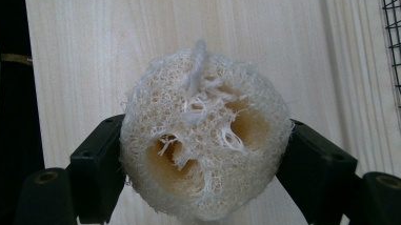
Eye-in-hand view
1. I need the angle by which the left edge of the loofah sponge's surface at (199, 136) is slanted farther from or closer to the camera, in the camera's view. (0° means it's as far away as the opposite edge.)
closer by 7 degrees
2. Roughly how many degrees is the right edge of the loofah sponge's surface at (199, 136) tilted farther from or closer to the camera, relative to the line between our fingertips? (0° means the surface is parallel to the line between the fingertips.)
farther by 1 degree
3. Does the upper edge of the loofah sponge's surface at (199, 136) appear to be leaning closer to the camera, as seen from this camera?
yes
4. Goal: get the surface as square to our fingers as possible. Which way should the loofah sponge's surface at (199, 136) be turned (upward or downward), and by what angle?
turn it down by 9 degrees
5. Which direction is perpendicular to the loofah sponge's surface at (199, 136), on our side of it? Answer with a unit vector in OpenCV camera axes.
(0.12, 0.16, -0.98)
